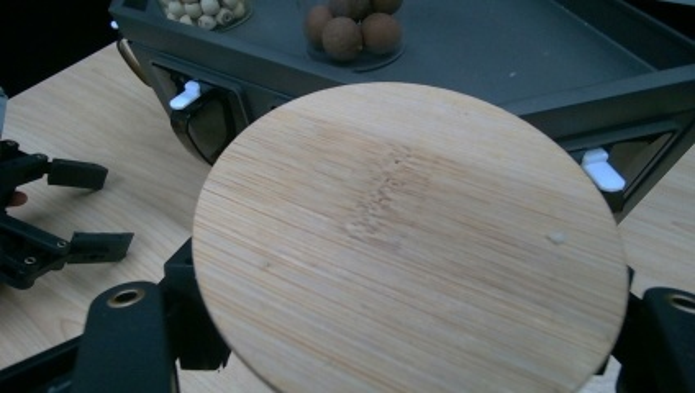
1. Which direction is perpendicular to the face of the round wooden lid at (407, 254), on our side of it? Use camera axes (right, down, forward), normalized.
[-0.01, -0.59, -0.81]
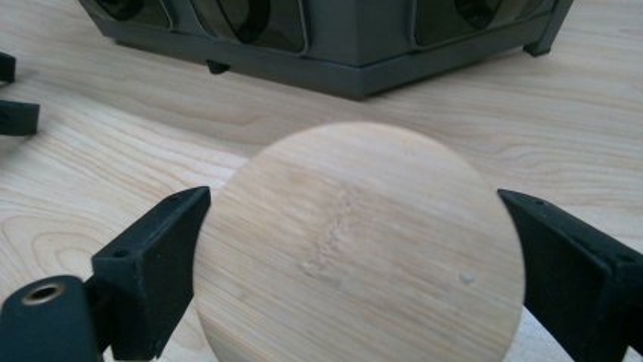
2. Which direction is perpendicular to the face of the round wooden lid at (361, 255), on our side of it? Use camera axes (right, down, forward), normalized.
[-0.12, -0.54, -0.83]
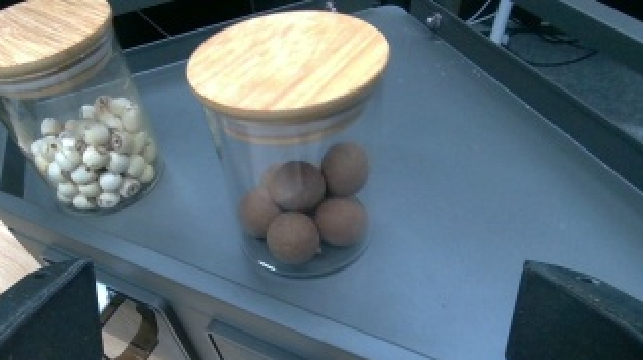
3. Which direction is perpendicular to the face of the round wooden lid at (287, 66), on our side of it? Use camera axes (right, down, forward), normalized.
[-0.03, -0.74, -0.67]
